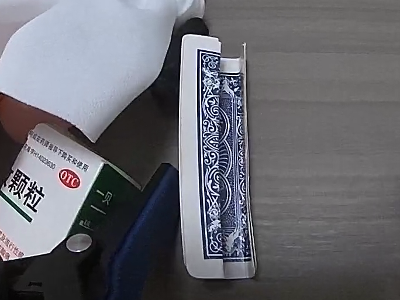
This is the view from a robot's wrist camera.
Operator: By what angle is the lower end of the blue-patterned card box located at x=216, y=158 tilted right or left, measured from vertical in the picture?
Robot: 3° right
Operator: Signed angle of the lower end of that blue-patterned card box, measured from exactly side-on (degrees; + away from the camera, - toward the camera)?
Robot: -15
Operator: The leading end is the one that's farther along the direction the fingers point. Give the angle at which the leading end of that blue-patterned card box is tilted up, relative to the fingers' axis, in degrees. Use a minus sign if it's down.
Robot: 51
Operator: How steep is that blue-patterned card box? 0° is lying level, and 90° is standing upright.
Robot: 8°
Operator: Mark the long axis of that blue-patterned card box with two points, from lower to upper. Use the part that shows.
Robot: x=224, y=281 and x=213, y=34
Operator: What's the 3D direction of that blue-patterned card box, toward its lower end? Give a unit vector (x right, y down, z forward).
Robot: x=0.02, y=0.97, z=-0.26
